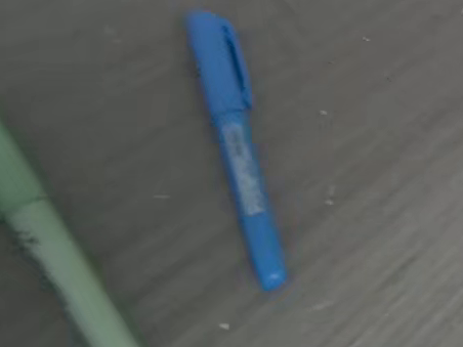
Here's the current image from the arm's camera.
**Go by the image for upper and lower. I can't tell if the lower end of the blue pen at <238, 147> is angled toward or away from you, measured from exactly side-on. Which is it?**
Toward

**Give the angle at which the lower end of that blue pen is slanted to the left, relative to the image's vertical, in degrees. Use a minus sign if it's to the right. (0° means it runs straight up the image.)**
-13

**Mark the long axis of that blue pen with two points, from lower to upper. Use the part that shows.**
<270, 291> and <207, 8>

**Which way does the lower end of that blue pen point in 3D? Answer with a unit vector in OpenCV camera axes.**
[0.24, 0.87, -0.43]

